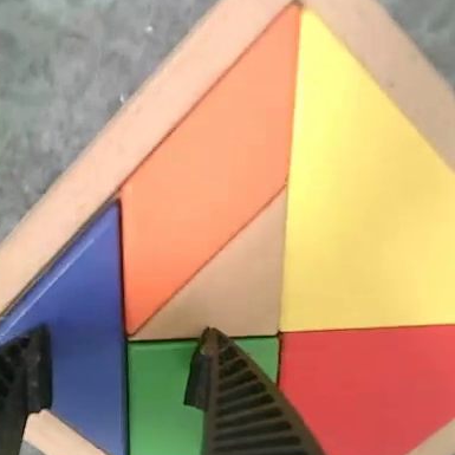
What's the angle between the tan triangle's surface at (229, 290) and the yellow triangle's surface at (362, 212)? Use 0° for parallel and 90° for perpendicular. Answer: 1°.
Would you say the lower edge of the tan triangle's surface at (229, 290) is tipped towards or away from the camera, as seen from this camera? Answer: Away.
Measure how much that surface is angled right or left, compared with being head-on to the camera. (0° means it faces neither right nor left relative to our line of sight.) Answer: 15° right.
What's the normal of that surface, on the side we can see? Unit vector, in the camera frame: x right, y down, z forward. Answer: x=0.24, y=0.26, z=-0.94
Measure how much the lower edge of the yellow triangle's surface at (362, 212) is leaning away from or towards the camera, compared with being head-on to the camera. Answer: 16° away.
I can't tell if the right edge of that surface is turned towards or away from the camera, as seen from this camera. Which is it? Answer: Away.
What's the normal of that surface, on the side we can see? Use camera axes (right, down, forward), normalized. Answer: x=0.26, y=0.26, z=-0.93
